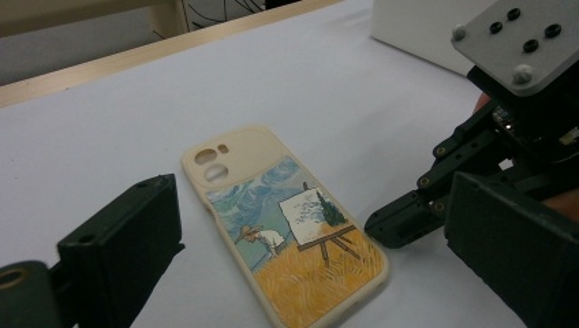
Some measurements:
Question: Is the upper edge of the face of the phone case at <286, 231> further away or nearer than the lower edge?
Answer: Further away

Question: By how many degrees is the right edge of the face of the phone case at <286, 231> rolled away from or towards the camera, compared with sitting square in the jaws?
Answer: 1° away from the camera

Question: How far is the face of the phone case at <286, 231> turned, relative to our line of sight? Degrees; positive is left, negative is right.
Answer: 0

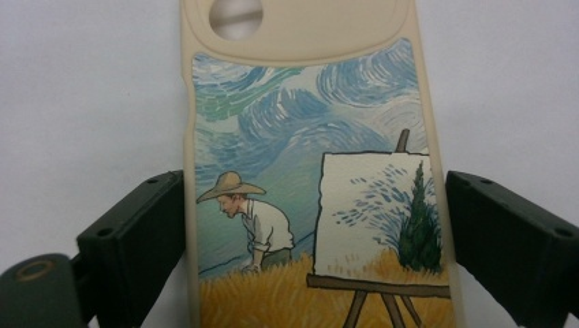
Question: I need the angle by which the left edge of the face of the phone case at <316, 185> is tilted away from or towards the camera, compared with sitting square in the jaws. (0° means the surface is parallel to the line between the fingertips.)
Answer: 1° towards the camera

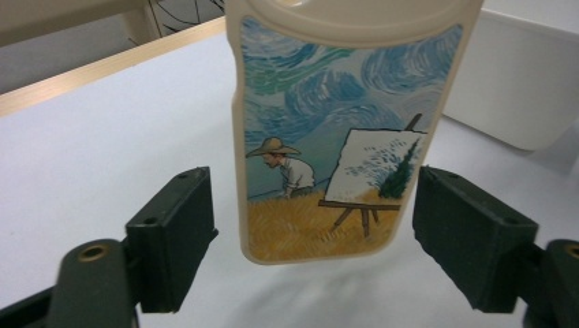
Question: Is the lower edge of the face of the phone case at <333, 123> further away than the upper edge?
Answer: Yes

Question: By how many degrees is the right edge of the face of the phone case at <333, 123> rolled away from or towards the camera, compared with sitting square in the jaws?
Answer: 9° away from the camera

